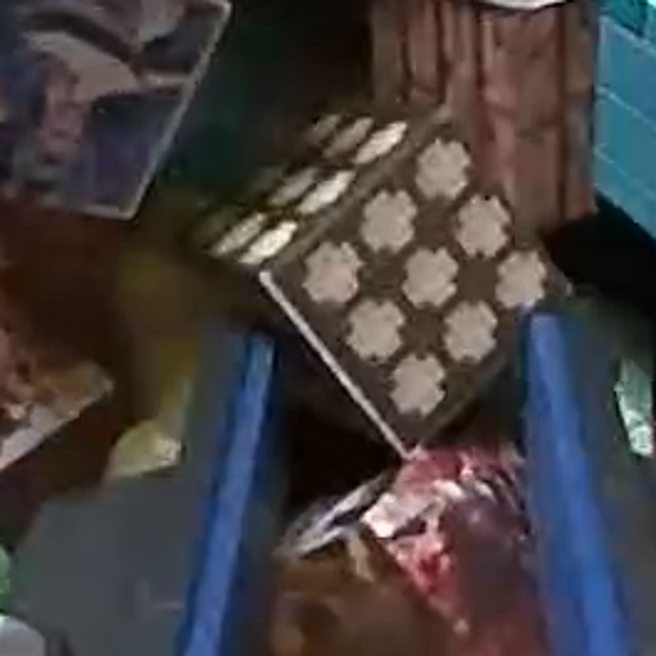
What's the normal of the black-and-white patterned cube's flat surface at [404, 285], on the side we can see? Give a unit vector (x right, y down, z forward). (0.26, 0.11, -0.96)
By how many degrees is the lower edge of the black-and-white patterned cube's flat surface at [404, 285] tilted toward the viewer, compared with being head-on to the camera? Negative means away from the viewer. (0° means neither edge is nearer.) -5
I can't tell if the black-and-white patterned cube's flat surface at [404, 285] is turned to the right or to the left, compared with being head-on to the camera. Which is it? To the right.
